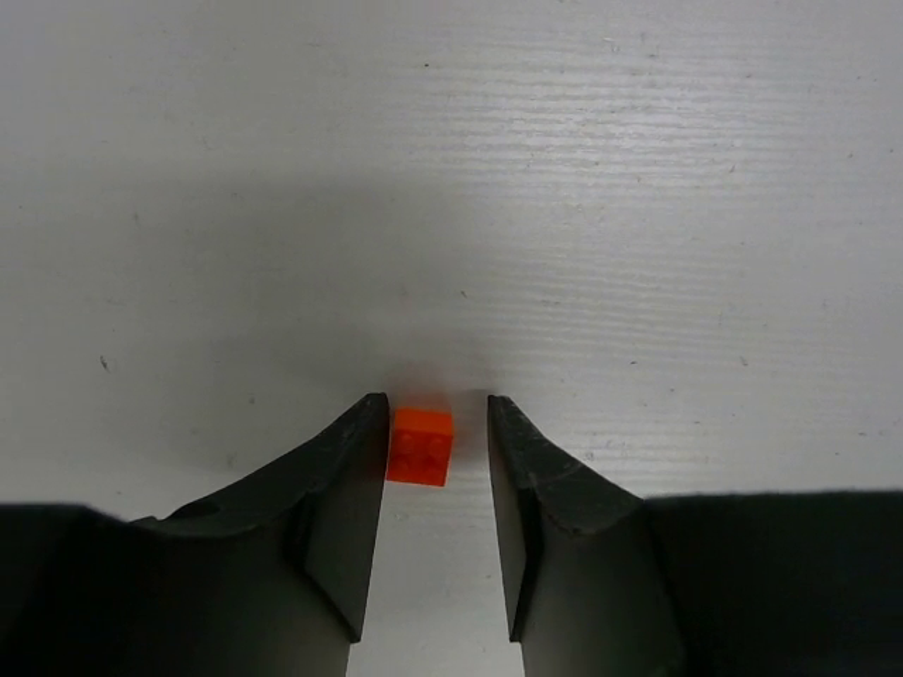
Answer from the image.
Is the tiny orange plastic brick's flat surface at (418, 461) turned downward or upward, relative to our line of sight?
down
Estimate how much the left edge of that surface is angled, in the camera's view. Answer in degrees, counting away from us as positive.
-1
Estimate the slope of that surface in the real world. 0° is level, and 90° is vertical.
4 deg
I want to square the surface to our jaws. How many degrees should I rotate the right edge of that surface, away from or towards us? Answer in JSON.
{"turn": "towards", "degrees": 5}
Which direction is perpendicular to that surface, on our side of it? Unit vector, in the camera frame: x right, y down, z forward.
[0.08, 0.20, -0.98]
